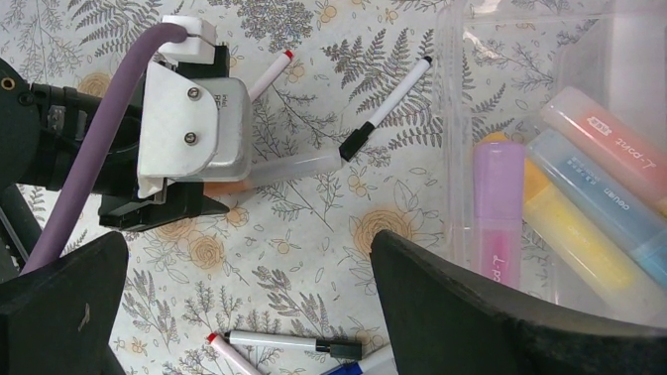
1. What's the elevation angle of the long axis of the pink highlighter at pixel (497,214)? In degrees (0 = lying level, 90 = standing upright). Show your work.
Ends: upper (499,142); lower (494,287)
Axis, lower to upper (right, down, forward): x=0.01, y=-1.00, z=-0.06
Up: x=-0.02, y=-0.17, z=-0.98
Result: 14°
